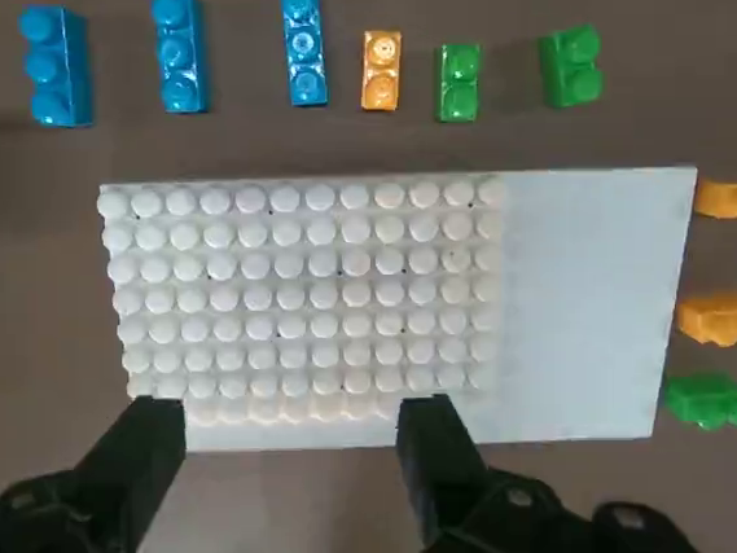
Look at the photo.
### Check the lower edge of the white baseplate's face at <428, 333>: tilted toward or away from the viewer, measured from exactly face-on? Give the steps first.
Normal (right, down, forward): x=0.14, y=0.31, z=-0.94
Result: away from the viewer

